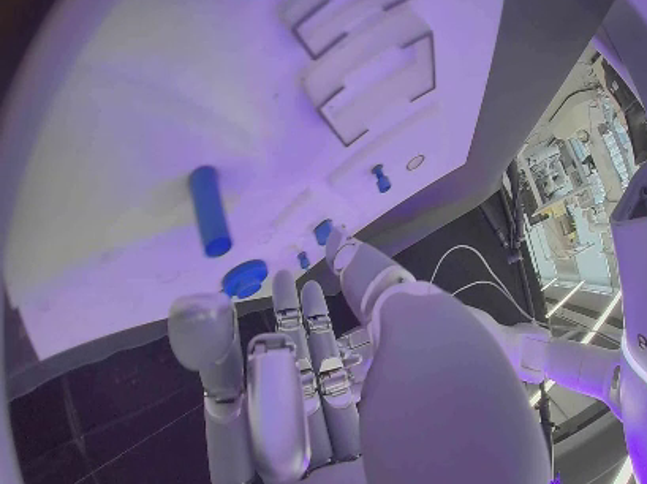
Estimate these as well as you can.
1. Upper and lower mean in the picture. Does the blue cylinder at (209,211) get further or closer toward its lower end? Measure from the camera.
closer
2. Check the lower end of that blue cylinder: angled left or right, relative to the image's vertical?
right
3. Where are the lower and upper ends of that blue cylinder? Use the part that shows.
(219,255) and (201,166)
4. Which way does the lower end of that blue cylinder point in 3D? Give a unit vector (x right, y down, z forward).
[0.40, 0.85, -0.35]
